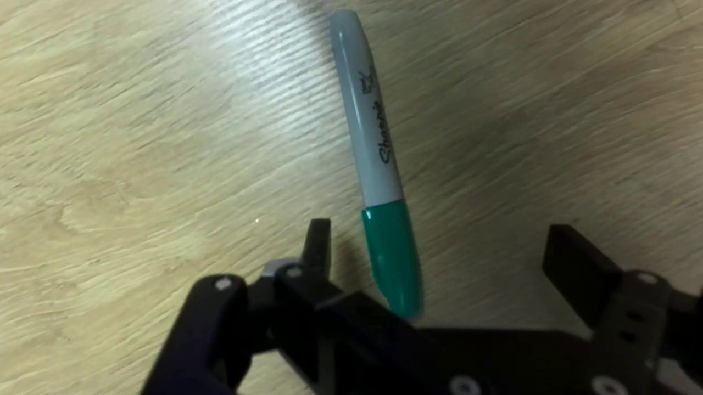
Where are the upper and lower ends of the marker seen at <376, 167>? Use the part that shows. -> <344, 9> and <406, 318>
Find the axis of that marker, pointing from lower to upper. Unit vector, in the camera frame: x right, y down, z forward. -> (-0.20, -0.98, 0.02)
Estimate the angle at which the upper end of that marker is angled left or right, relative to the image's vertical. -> 11° left
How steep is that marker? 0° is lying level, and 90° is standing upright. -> 4°
